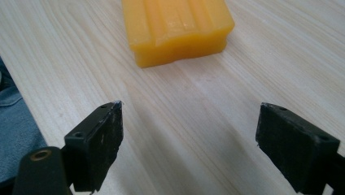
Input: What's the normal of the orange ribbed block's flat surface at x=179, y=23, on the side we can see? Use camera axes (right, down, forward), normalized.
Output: (-0.03, -0.33, -0.94)
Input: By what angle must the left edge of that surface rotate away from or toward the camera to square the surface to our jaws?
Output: turn it 2° toward the camera
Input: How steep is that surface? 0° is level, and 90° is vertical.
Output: 1°
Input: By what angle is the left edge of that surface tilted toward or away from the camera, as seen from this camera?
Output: 0°
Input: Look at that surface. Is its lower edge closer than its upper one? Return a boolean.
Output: true
